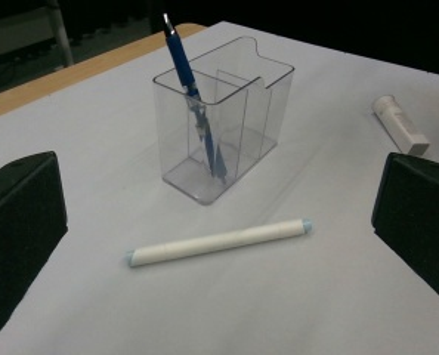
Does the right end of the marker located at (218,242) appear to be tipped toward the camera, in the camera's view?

no

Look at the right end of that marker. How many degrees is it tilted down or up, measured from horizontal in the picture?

11 deg up

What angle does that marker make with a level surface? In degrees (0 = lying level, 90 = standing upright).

0 deg

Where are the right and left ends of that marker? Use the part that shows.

(312,224) and (126,259)

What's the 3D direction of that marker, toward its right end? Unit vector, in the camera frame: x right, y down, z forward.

(0.96, -0.15, 0.23)

